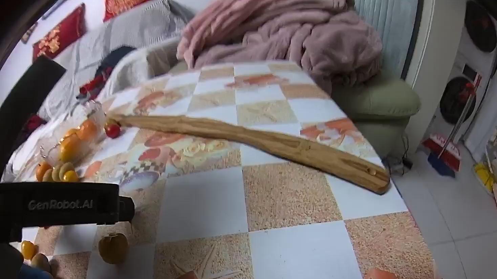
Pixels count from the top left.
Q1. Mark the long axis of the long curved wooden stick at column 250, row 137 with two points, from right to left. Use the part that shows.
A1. column 389, row 184 and column 107, row 119

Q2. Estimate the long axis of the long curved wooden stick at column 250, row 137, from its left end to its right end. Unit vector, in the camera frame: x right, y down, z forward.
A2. (0.86, 0.22, -0.46)

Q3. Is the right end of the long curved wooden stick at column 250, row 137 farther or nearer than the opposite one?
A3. Nearer

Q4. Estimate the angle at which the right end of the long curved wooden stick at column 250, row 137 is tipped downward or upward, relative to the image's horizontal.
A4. Downward by 13°

